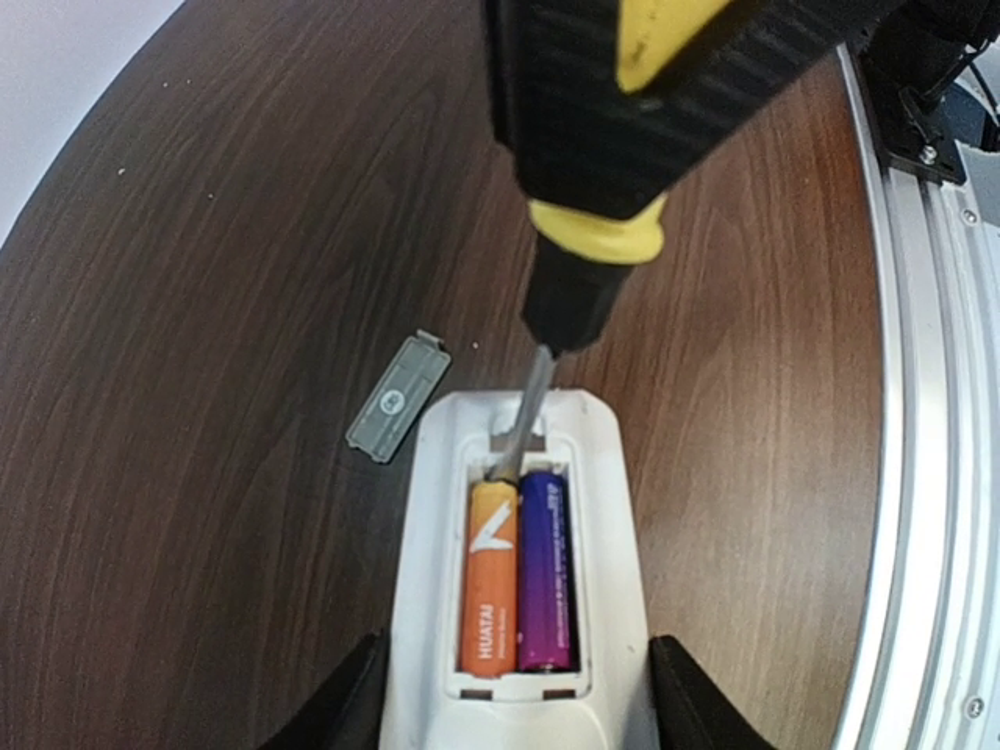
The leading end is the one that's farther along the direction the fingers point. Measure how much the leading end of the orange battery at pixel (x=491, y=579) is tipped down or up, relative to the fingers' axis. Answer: 20° up
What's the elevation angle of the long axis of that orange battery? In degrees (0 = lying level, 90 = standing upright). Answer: 27°
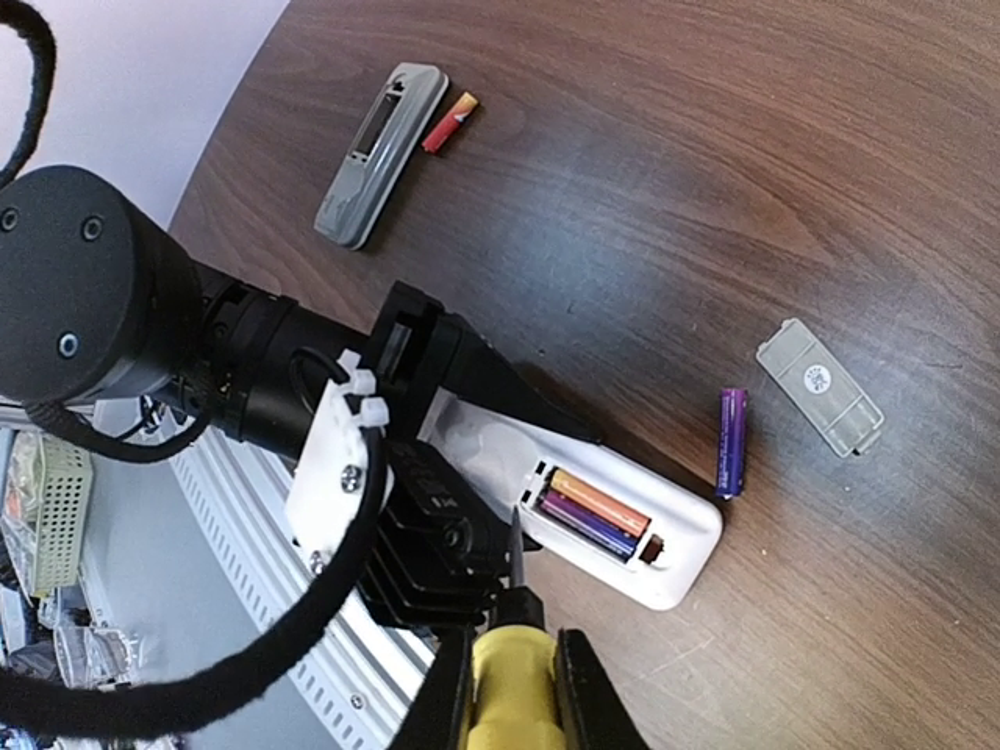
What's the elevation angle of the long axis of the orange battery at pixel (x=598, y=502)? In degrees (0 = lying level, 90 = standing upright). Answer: 13°
